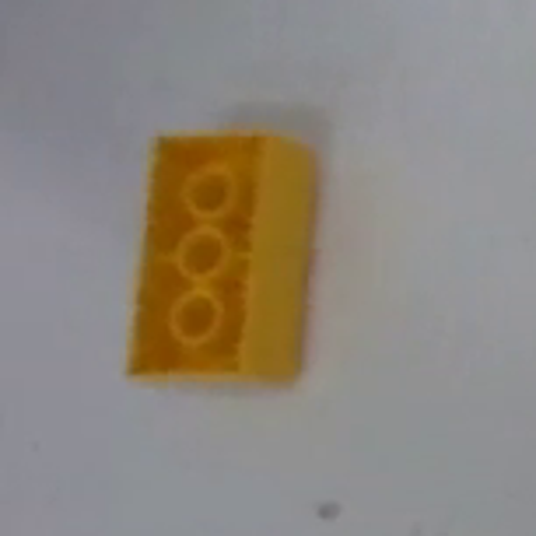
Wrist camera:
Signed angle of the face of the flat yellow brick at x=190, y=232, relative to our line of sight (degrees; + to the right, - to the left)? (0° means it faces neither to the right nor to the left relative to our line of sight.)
-34

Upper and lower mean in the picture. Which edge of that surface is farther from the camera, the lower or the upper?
The upper edge

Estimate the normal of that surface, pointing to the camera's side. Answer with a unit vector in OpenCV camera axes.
x=-0.51, y=-0.17, z=-0.84

